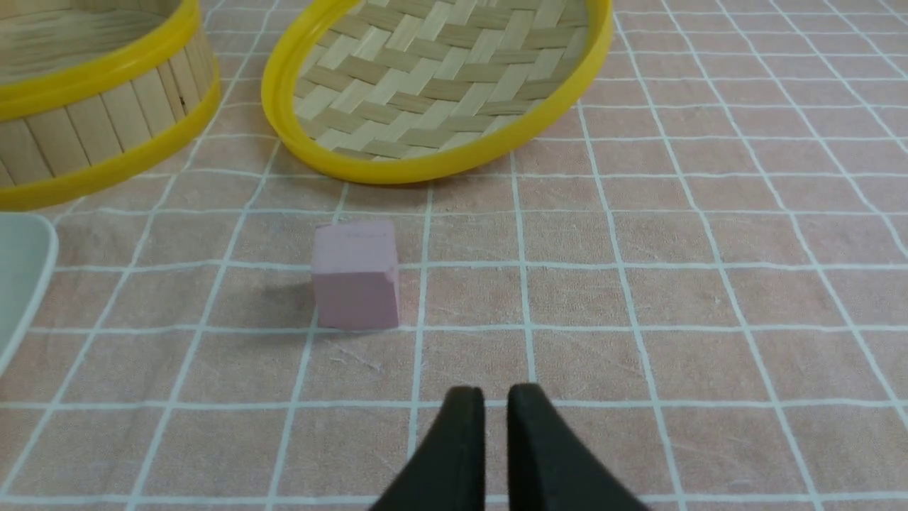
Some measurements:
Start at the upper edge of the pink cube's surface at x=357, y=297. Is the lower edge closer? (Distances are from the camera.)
No.

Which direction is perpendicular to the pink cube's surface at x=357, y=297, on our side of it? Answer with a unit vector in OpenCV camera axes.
(0.01, 0.67, -0.74)

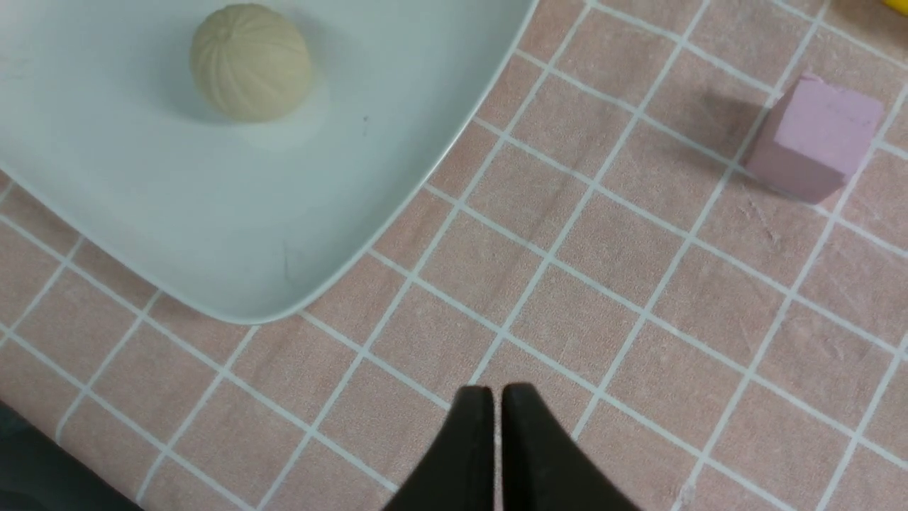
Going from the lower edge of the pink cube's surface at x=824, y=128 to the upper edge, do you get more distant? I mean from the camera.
Yes.

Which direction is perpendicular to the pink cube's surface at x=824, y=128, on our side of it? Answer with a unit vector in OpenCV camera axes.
(-0.07, -0.26, -0.96)

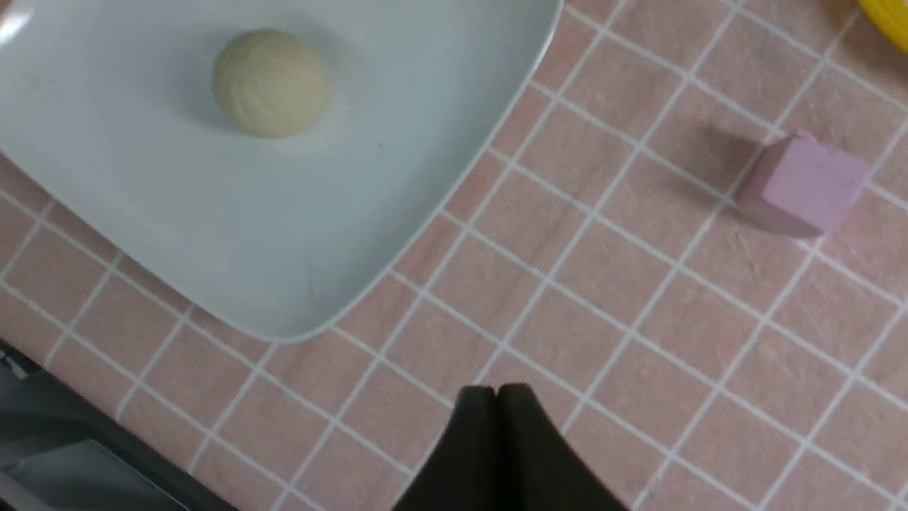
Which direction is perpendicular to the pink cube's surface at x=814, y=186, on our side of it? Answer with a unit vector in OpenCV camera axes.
(-0.10, -0.05, -0.99)

